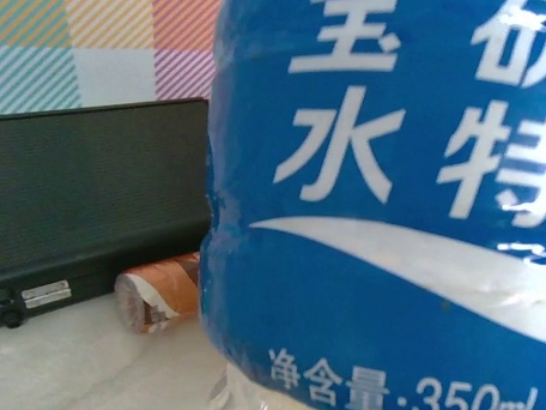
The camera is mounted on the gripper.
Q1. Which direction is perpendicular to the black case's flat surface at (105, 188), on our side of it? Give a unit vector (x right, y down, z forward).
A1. [0.16, -0.72, -0.68]

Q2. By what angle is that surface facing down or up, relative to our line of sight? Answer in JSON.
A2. {"direction": "up", "degrees": 47}

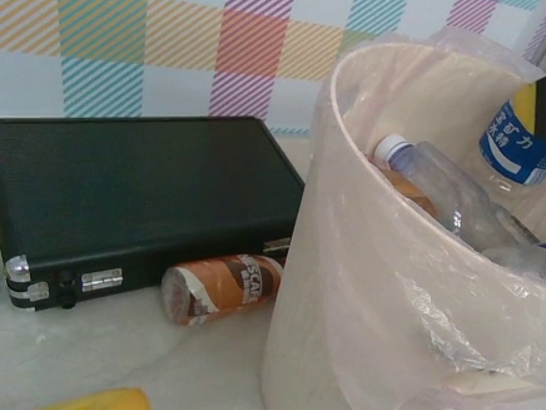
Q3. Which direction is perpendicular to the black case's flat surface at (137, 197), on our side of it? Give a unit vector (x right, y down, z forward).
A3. [0.21, -0.72, -0.66]

